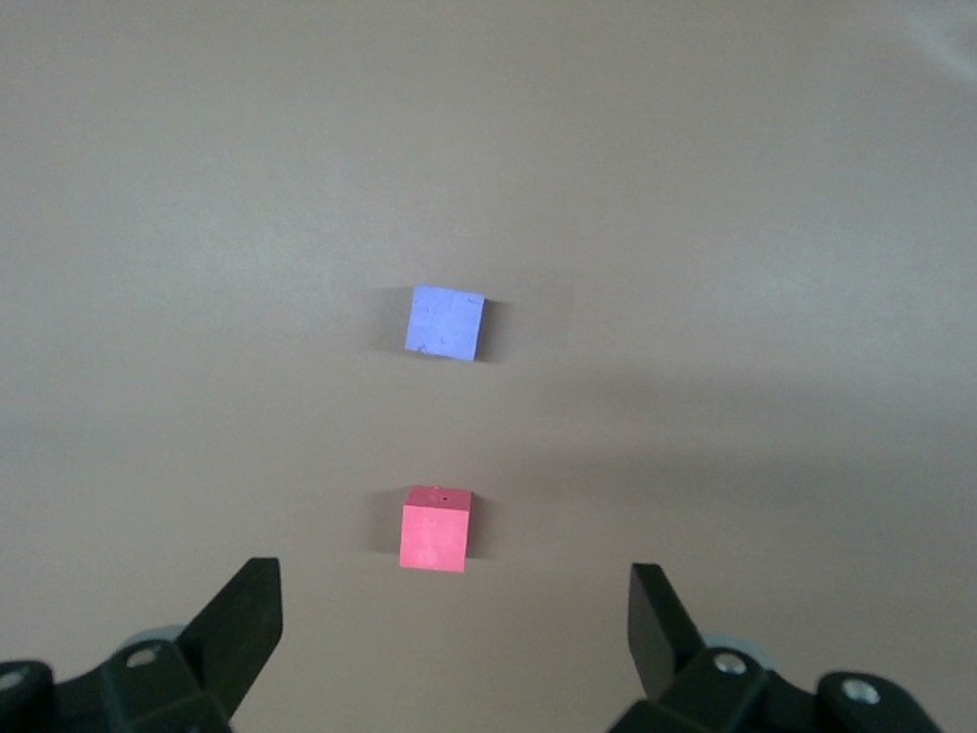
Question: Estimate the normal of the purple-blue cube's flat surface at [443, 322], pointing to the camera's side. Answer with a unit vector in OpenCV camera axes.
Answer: [0.02, 0.07, -1.00]

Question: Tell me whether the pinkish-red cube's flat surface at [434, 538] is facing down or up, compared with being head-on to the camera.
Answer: Down

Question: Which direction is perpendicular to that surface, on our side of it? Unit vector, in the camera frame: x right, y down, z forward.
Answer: [-0.02, 0.08, -1.00]

